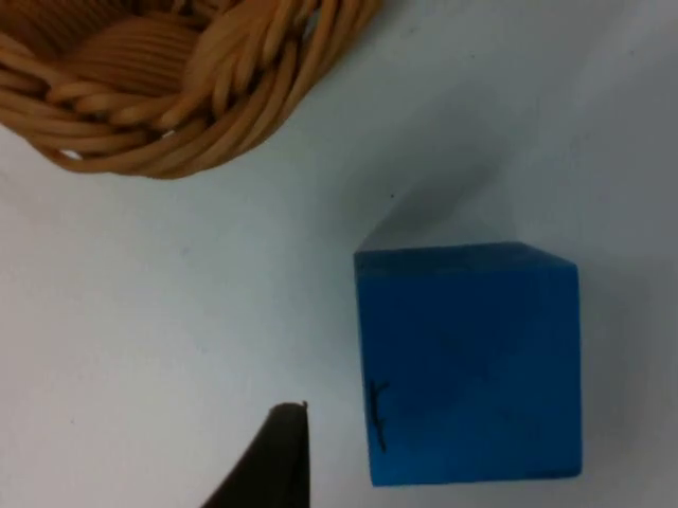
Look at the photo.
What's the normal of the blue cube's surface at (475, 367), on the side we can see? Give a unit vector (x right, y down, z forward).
(-0.01, 0.07, -1.00)
